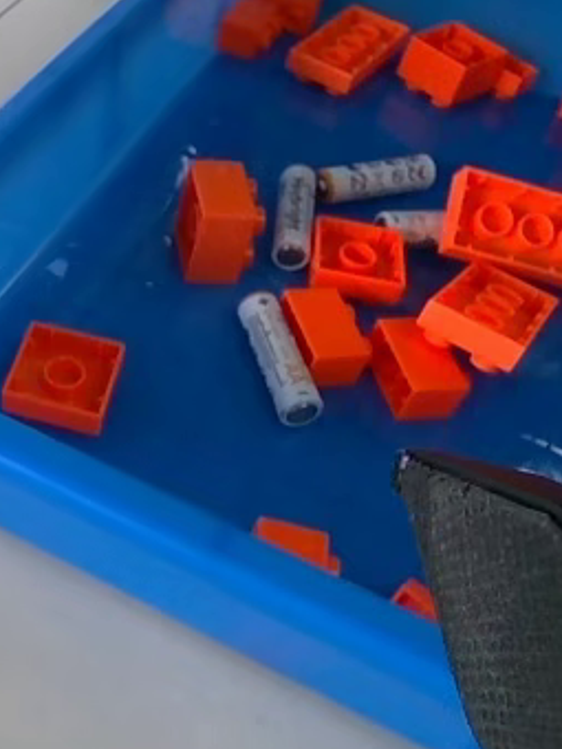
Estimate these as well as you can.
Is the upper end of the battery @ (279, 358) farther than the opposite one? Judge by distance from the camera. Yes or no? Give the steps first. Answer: Ends: upper (252, 293); lower (306, 424)
Axis, lower to upper (right, down, forward): [-0.31, -0.78, 0.53]
Result: Yes.
